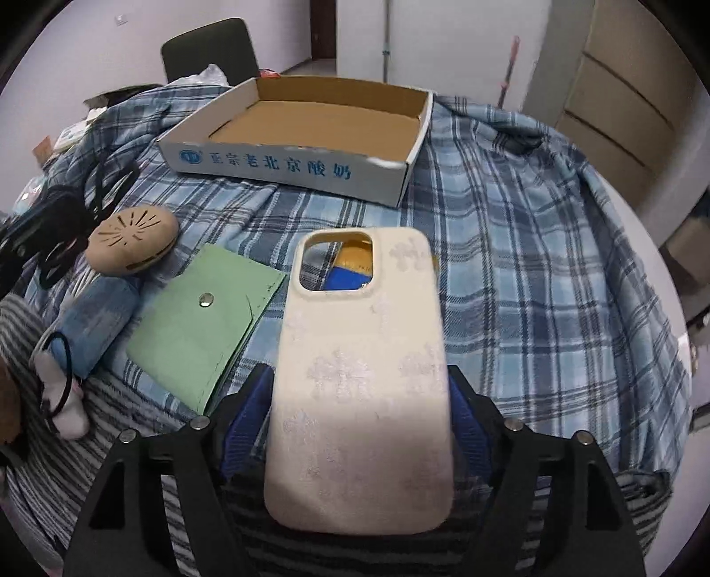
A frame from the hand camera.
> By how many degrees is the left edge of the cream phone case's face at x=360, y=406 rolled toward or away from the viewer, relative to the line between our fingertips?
away by 2 degrees
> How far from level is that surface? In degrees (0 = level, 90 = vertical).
6 degrees
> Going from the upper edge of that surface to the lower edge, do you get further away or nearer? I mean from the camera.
nearer
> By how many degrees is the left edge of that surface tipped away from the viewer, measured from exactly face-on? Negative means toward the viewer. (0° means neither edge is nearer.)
1
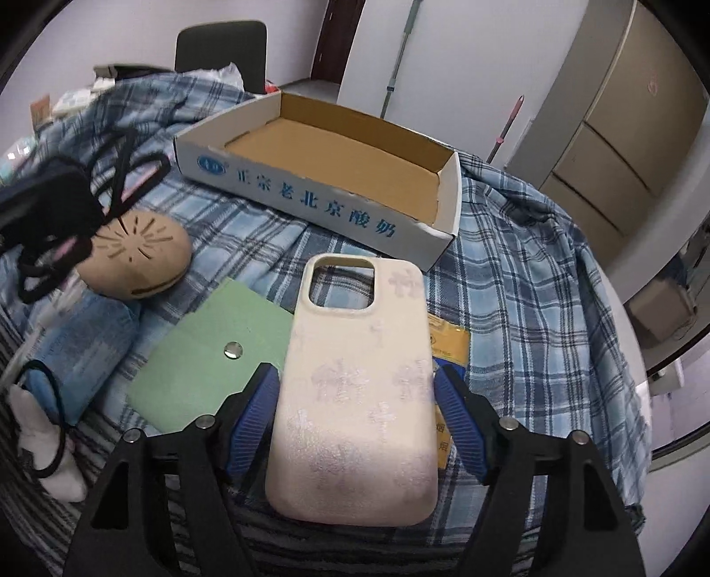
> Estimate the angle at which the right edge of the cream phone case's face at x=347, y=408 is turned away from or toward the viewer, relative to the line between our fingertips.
away by 3 degrees
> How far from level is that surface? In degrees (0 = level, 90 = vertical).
12 degrees
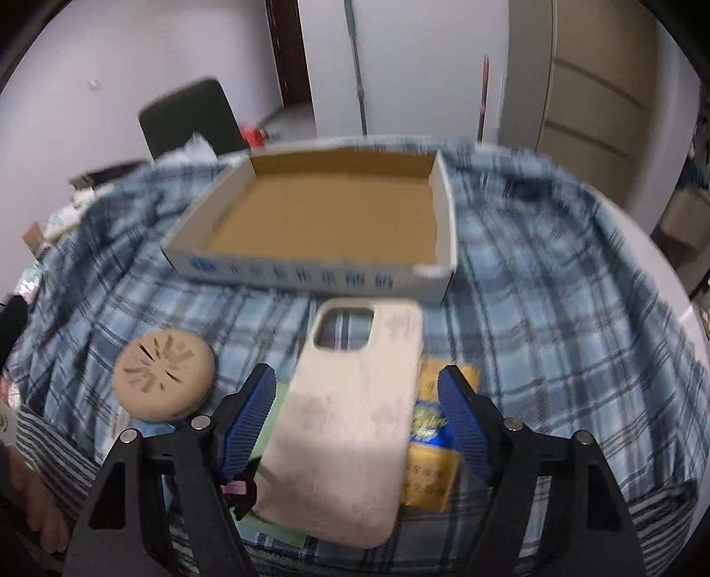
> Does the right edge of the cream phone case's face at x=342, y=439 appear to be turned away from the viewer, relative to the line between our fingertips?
no
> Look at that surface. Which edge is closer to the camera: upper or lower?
lower
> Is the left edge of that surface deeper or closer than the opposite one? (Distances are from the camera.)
deeper
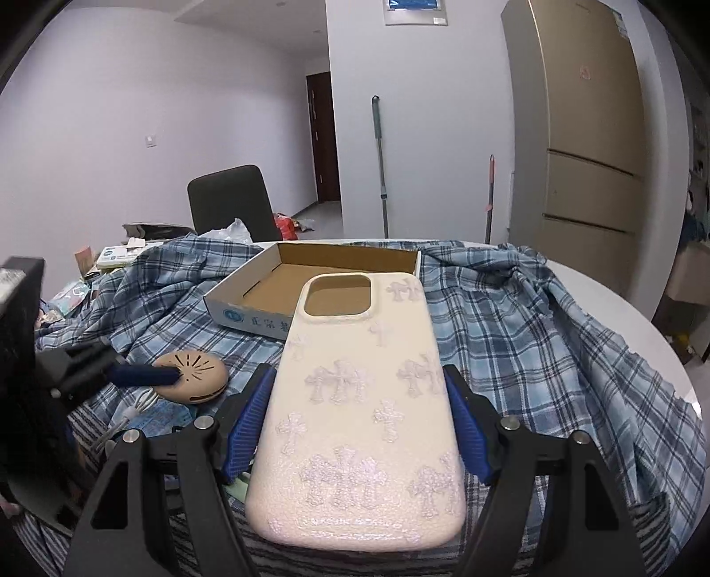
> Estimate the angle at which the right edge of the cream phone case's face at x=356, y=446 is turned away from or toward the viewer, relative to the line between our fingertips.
toward by 2 degrees
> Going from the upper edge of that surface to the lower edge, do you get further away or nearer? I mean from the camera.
nearer
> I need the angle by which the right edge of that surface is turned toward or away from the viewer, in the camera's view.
toward by 1 degree
